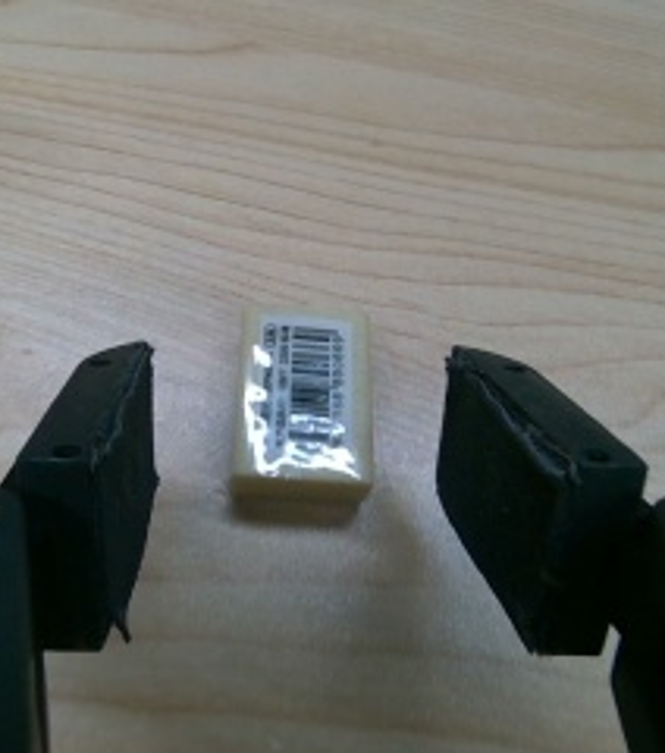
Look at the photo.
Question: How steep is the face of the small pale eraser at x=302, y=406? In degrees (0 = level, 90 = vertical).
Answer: 2°

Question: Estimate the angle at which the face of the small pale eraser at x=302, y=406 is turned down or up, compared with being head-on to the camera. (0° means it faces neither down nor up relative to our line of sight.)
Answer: up by 22°

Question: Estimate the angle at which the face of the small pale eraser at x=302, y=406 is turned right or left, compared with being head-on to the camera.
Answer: right by 6°

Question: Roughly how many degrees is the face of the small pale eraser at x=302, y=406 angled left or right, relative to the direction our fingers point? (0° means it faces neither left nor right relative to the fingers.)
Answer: right by 1°

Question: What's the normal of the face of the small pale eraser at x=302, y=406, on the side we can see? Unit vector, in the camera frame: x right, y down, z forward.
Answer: x=0.13, y=-0.41, z=-0.90

